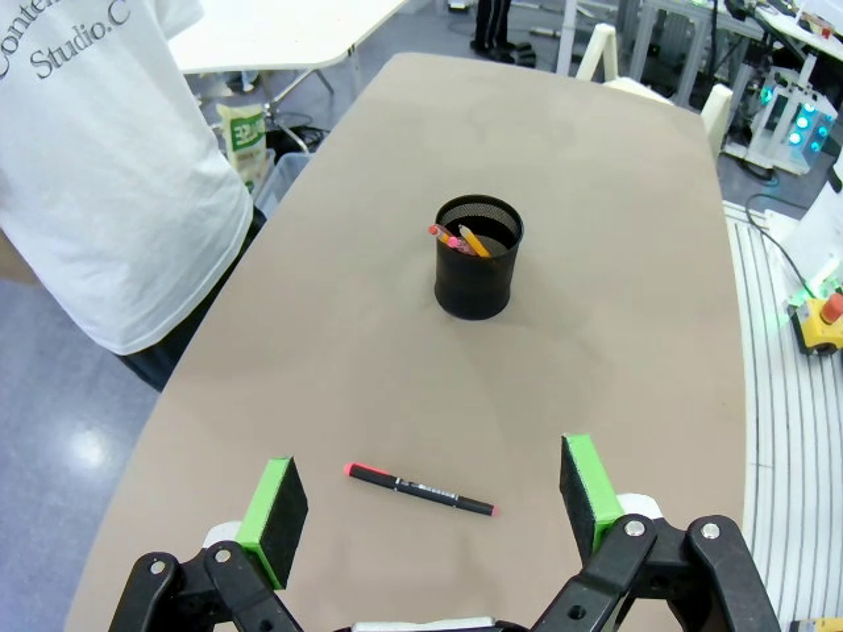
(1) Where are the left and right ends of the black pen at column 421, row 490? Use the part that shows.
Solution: column 345, row 467 and column 497, row 512
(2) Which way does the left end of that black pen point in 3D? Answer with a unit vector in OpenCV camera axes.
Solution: [-0.95, -0.24, 0.19]
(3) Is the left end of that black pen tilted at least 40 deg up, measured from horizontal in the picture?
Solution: no
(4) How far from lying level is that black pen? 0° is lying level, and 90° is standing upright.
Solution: 0 deg
